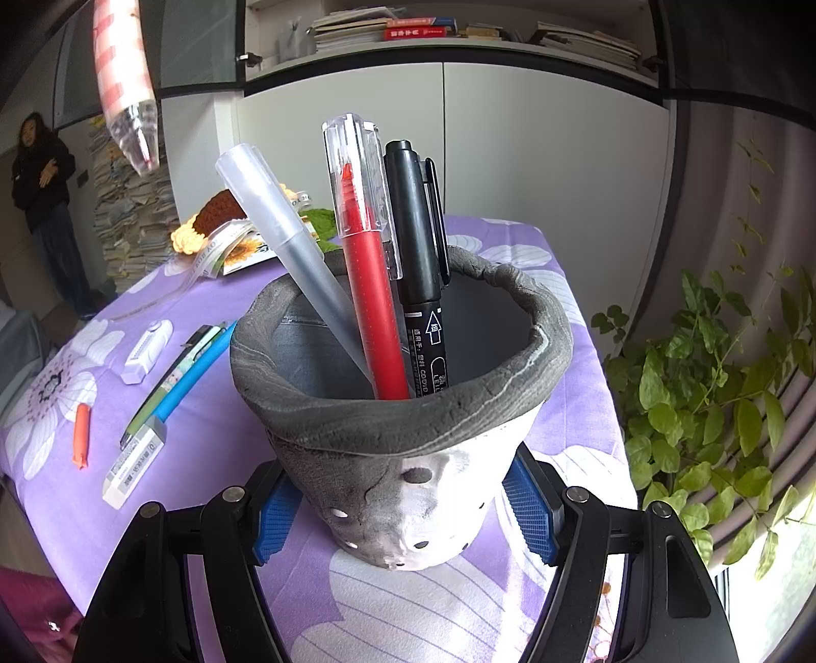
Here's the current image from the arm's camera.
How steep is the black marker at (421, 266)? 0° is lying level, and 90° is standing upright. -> 66°.
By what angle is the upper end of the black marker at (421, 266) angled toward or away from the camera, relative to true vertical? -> Away by 23°.
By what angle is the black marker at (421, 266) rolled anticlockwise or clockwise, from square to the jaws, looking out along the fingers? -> Anticlockwise by 6°.
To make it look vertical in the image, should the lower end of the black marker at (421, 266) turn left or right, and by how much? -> Turn it left by 6°.
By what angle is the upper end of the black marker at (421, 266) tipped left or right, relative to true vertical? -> Left by 6°.
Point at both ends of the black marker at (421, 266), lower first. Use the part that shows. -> (433, 395) and (406, 139)
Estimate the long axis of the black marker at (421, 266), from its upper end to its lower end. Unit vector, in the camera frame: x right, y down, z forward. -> [0.11, 0.97, 0.22]
